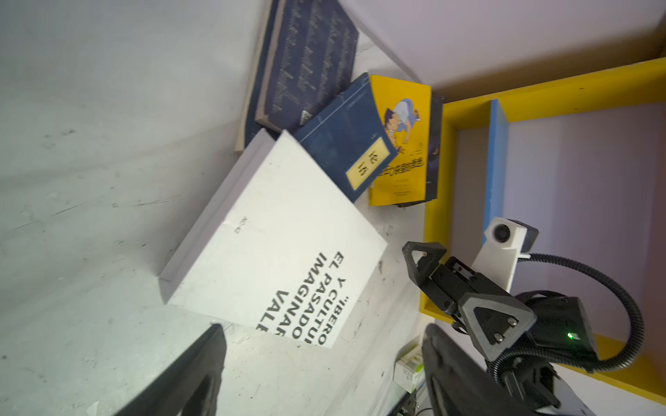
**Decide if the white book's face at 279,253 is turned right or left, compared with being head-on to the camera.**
Right.

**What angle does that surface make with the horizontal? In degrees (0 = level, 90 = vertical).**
12 degrees.

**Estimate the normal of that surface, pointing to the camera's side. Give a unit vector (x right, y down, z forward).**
x=0.65, y=0.25, z=-0.71

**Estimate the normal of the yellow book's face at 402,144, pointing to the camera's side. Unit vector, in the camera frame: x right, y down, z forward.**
x=0.51, y=0.12, z=-0.85

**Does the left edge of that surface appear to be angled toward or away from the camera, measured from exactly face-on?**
Toward.

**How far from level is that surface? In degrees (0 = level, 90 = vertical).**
17 degrees.

